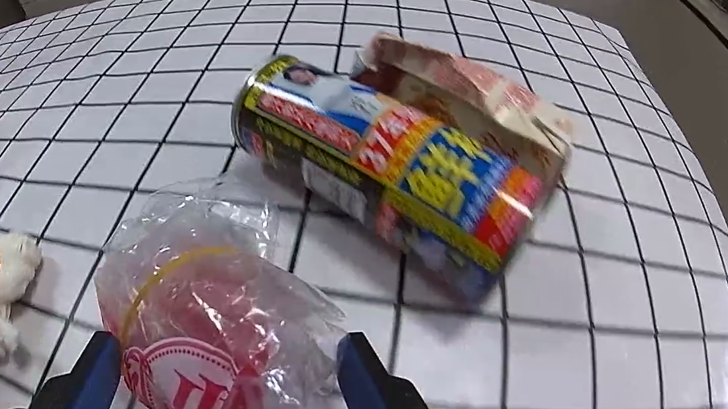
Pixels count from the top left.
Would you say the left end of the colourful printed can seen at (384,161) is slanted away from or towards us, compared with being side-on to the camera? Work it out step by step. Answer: Ends: left (243,83); right (515,252)
Axis, right to left (right, down, forward): x=-0.78, y=-0.53, z=0.33
Result: Away from us
